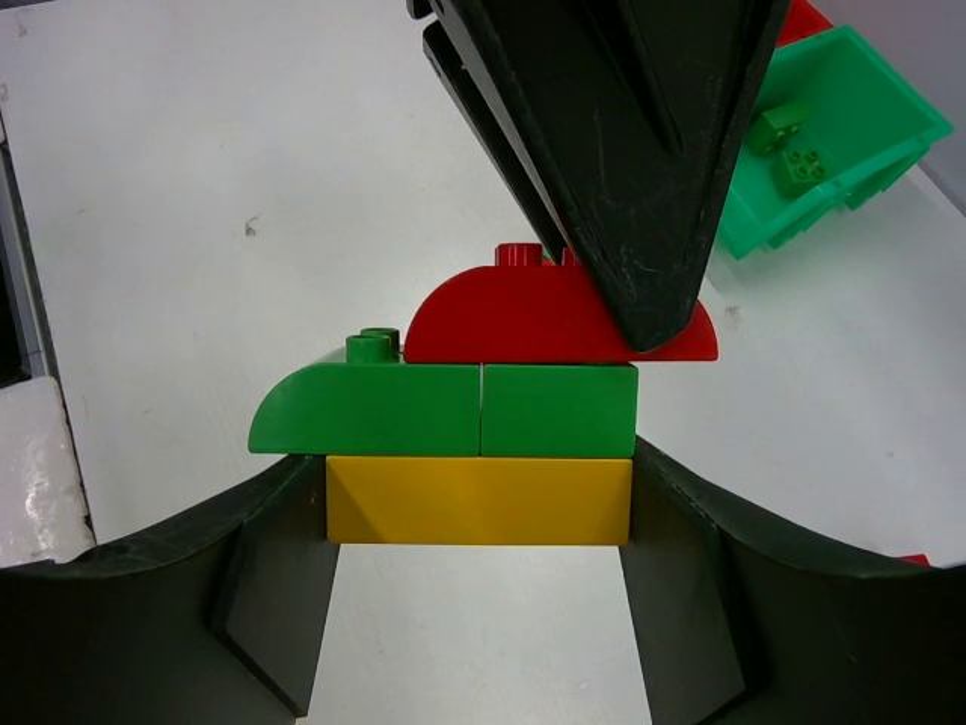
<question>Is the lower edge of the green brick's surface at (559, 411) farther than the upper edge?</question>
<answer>yes</answer>
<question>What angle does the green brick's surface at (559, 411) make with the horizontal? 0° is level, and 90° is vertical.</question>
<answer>31 deg</answer>
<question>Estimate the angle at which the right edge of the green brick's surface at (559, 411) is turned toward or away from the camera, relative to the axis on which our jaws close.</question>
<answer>away by 2 deg</answer>
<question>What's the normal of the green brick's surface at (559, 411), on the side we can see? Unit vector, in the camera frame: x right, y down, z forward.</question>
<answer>(0.02, 0.11, -0.99)</answer>
